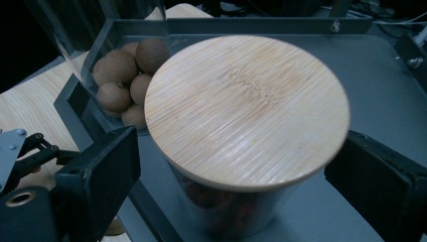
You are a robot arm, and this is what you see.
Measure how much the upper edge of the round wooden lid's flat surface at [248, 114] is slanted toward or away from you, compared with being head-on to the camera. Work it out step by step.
Normal (right, down, forward): [-0.04, -0.59, -0.80]
Result: 38 deg away from me
